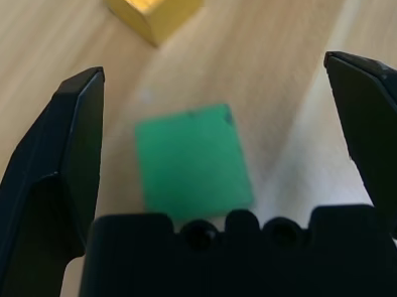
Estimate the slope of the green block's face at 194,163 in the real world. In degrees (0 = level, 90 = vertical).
5 degrees
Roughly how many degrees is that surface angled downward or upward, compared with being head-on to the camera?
6 degrees up
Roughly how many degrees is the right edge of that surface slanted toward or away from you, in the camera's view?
4 degrees toward
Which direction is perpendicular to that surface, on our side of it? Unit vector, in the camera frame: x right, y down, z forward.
(-0.06, -0.15, -0.99)
